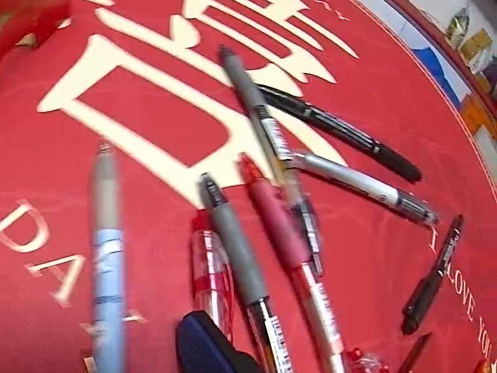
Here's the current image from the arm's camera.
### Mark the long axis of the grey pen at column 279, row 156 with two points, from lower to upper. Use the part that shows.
column 321, row 275 and column 219, row 46

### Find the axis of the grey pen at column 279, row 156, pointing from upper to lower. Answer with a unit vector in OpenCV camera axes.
[0.32, 0.85, -0.42]

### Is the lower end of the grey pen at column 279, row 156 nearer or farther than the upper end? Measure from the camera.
nearer

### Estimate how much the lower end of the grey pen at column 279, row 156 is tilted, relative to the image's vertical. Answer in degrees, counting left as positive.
-24

